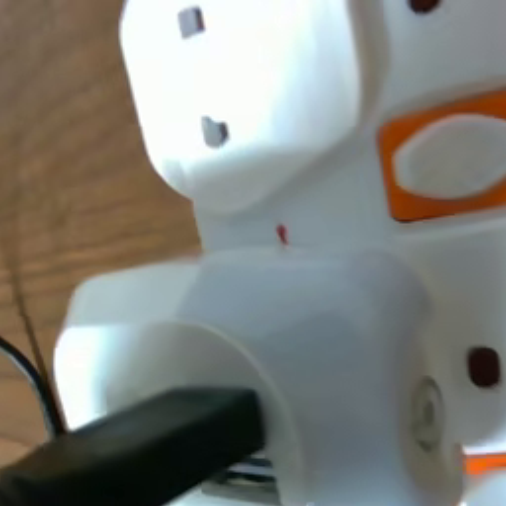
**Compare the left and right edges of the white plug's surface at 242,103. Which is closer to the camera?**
the right edge

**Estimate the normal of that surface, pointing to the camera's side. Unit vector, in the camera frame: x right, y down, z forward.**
x=-0.61, y=0.20, z=-0.77

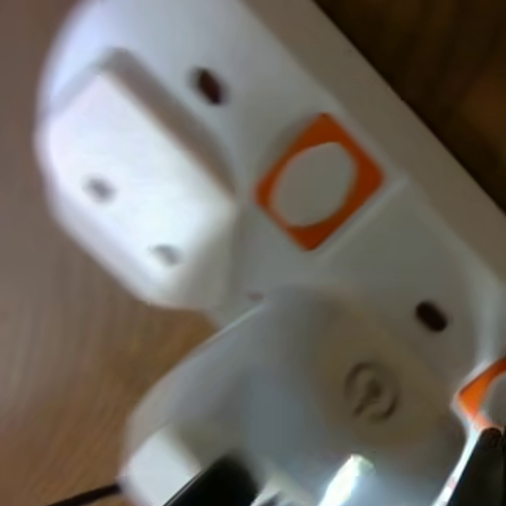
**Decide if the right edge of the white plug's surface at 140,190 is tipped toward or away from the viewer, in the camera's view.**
toward the viewer

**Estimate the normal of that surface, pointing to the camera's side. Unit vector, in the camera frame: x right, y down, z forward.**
x=-0.65, y=0.47, z=-0.60

